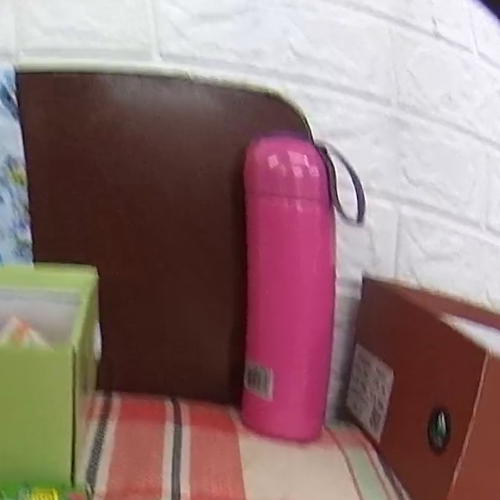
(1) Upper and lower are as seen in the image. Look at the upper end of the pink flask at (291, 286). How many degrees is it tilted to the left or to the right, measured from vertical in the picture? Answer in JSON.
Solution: {"direction": "right", "degrees": 1}
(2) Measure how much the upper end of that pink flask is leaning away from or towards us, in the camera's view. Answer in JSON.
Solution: {"direction": "towards", "degrees": 5}
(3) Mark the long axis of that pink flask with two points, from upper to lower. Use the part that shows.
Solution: (285, 134) and (278, 438)
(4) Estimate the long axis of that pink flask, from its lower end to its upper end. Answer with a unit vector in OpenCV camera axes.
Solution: [0.05, -1.00, -0.04]
